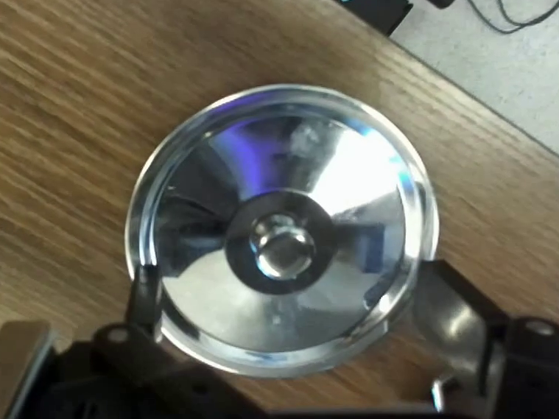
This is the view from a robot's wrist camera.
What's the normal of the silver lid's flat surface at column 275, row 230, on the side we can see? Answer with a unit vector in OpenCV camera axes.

x=0.11, y=0.24, z=-0.96

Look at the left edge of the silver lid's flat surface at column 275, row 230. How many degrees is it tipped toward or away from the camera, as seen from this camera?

toward by 6°

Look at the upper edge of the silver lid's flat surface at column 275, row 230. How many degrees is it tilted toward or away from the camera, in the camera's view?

toward by 16°

